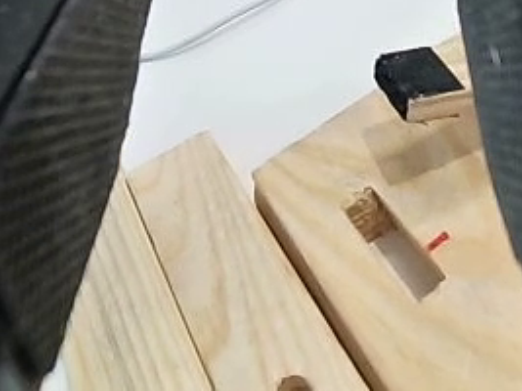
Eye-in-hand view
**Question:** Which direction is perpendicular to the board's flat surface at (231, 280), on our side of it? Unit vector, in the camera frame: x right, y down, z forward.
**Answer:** x=-0.25, y=-0.49, z=-0.83

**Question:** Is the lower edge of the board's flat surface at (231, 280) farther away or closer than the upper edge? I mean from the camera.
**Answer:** Closer.

